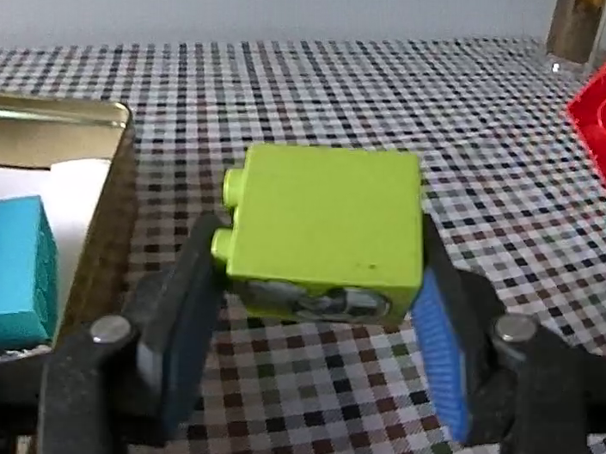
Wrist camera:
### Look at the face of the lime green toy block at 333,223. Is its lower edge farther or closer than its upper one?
closer

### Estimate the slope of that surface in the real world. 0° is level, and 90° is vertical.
28°

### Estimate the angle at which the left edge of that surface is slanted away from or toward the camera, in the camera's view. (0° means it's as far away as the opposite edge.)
toward the camera by 3°

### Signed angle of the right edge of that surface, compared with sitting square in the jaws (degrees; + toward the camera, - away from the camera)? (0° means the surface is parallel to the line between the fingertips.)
0

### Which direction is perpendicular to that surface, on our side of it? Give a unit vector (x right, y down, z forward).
x=0.00, y=-0.37, z=-0.93

